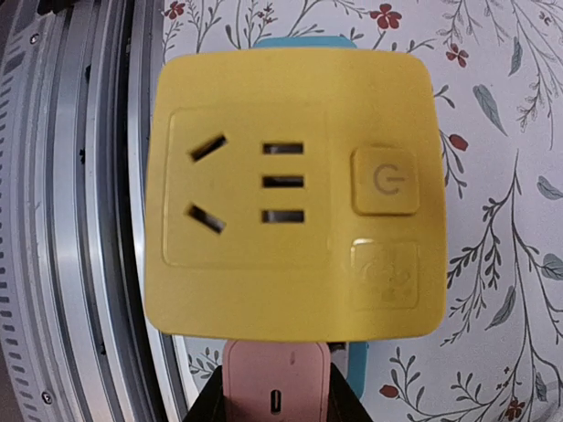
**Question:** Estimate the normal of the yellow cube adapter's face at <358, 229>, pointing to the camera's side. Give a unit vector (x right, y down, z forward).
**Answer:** x=-0.04, y=-0.11, z=-0.99

